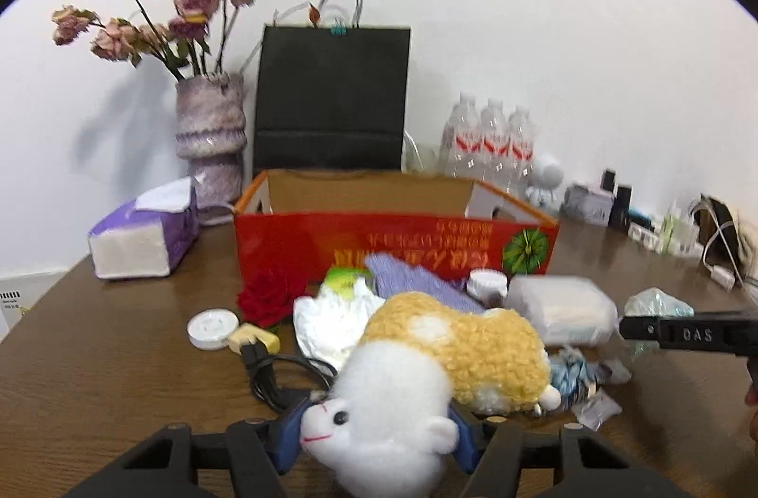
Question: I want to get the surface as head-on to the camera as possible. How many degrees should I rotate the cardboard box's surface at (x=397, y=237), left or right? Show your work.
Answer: Normal (right, down, forward): [0.17, 0.42, -0.89]
Result: turn it 14 degrees left

